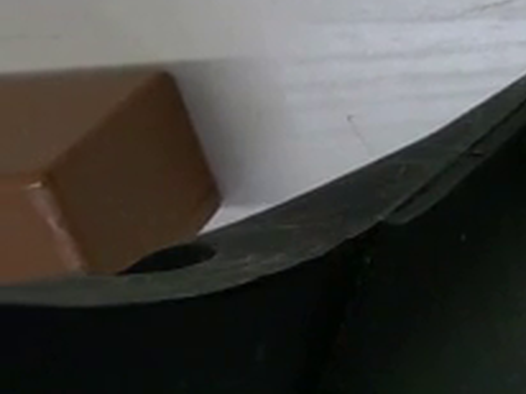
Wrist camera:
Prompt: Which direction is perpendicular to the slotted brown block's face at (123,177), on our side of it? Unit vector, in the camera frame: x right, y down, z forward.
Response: x=0.84, y=0.00, z=-0.54

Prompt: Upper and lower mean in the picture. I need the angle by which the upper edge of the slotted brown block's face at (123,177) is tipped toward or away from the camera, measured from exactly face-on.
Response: 0°.

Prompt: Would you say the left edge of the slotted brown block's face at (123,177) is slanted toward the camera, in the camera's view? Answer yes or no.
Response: Yes.

